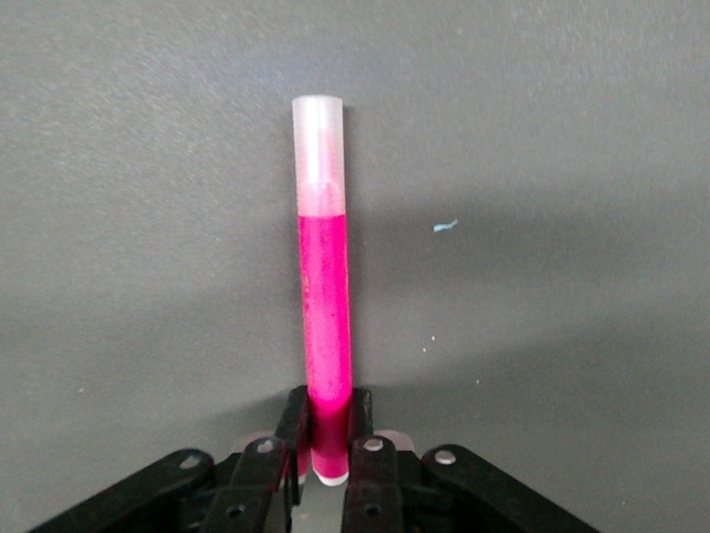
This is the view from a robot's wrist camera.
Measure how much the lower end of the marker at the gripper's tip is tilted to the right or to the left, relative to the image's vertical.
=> 3 degrees right
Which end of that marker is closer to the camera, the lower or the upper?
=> upper
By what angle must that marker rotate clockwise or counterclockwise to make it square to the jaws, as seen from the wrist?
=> turn it 1 degree CW
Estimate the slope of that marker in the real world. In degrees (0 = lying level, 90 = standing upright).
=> 1 degree
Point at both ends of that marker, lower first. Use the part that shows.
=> (x=335, y=484) and (x=315, y=95)
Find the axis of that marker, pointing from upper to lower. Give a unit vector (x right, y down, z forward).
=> [0.04, 0.98, 0.18]
